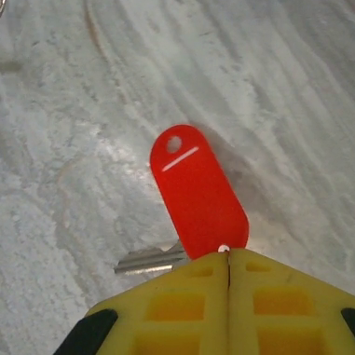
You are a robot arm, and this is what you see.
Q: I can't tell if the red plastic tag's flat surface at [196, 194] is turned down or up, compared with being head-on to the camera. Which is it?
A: Up.
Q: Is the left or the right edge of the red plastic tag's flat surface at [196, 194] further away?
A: Left.
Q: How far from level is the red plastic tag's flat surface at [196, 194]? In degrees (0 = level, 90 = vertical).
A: 24°.
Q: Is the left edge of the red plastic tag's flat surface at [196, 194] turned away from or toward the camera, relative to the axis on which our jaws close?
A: Away.
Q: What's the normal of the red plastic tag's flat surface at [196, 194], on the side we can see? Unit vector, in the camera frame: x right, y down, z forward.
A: x=-0.45, y=-0.19, z=-0.87
